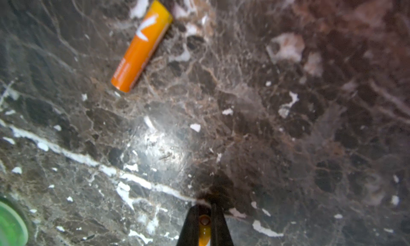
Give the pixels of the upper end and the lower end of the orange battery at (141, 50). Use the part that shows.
(165, 7) and (119, 89)
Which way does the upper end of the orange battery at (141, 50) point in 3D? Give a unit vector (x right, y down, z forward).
x=0.64, y=-0.73, z=-0.23
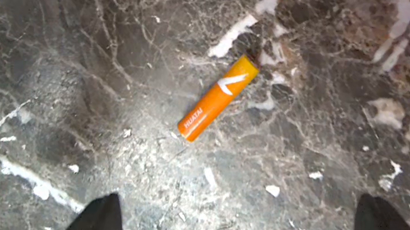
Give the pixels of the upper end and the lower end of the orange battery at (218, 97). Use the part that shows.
(252, 61) and (182, 135)
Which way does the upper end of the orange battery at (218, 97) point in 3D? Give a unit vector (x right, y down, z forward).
x=0.68, y=-0.64, z=-0.35
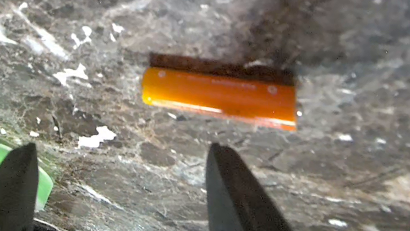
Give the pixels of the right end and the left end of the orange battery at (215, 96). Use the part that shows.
(295, 109) and (142, 84)
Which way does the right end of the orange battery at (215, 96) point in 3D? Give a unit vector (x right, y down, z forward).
x=0.97, y=0.12, z=-0.23
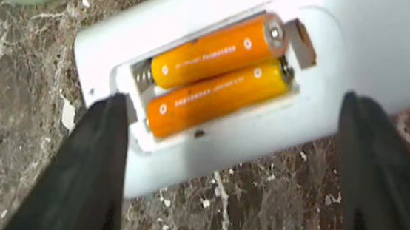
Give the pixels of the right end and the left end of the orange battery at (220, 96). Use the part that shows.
(290, 72) and (147, 122)
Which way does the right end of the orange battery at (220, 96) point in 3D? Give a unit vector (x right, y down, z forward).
x=0.87, y=-0.24, z=-0.44
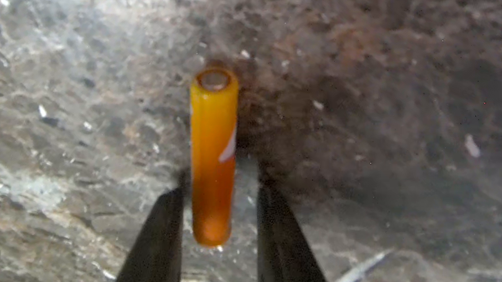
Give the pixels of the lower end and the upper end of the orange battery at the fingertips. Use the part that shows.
(209, 246) and (216, 67)
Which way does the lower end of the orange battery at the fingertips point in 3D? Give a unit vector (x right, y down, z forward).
x=-0.08, y=0.75, z=0.66
